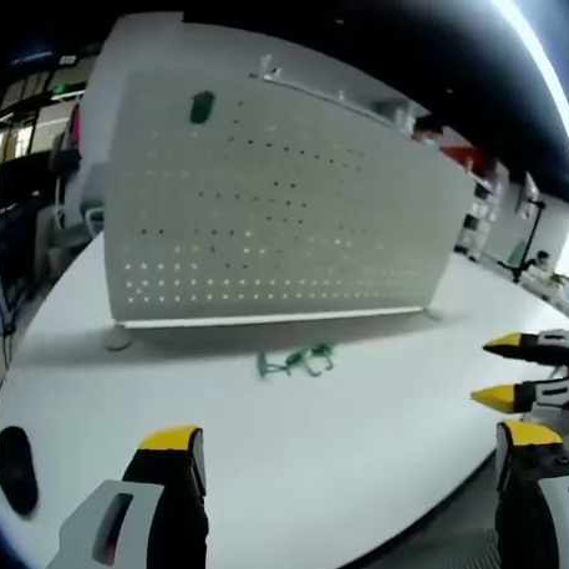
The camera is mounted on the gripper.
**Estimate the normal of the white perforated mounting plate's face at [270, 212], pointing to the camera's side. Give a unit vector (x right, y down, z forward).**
x=0.34, y=0.44, z=-0.83

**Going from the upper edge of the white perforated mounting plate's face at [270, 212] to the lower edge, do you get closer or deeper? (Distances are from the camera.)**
deeper

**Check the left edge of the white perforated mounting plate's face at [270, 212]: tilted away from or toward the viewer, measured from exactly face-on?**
toward

